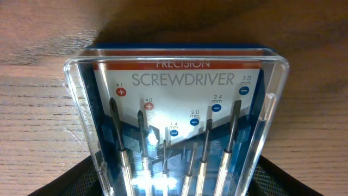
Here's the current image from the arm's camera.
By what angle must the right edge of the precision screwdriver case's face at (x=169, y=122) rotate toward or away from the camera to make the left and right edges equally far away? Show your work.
Normal (right, down, forward): [0.04, 0.45, -0.89]
Result: turn it toward the camera by 2 deg
